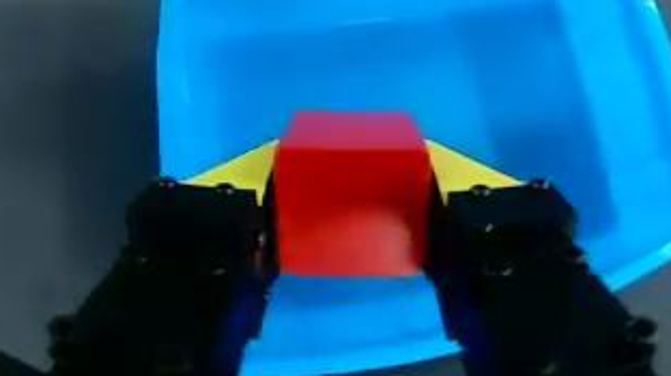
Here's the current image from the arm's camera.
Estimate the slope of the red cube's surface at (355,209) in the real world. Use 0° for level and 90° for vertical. 22 deg.
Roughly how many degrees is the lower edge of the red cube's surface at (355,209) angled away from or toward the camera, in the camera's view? 20 deg away.
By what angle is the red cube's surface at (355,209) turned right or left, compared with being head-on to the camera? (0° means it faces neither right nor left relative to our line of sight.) 3 deg right.
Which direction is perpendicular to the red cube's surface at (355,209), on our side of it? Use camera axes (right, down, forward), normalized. [0.01, 0.30, -0.95]
